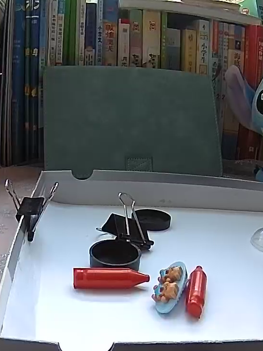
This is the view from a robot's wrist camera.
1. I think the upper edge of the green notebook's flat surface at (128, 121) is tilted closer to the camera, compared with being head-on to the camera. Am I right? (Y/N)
N
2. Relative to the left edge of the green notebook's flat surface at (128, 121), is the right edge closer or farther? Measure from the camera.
Farther
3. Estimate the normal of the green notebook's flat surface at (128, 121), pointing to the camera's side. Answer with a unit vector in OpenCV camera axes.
[0.20, -0.21, -0.96]
